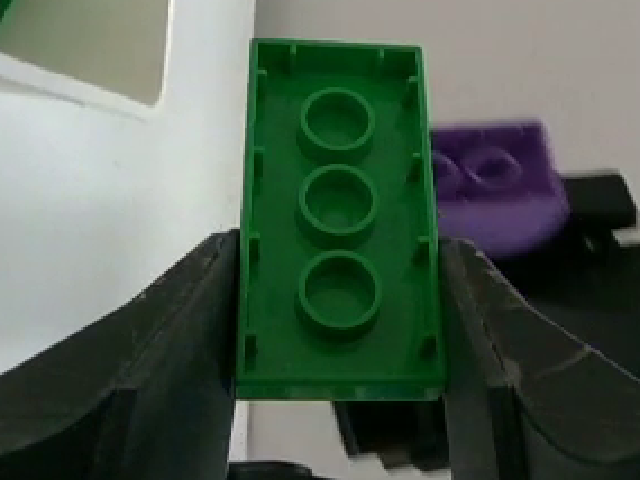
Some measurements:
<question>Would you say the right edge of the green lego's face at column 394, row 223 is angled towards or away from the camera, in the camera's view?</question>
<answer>away</answer>
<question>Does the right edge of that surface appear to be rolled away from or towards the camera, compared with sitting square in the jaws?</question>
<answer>away</answer>
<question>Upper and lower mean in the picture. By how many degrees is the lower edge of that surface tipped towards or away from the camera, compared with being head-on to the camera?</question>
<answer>towards by 29°</answer>
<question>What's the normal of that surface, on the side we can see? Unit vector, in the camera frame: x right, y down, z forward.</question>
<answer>x=0.08, y=-0.47, z=-0.88</answer>
